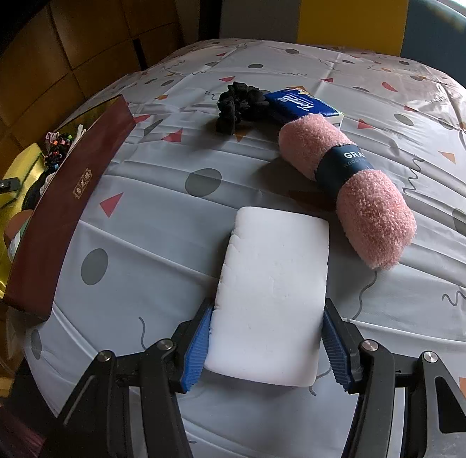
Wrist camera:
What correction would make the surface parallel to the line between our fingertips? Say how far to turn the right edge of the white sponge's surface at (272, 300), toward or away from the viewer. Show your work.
Normal (right, down, forward): [-0.13, -0.49, -0.86]
Line between the fingertips: [0.99, 0.00, -0.15]
Result: 0 degrees
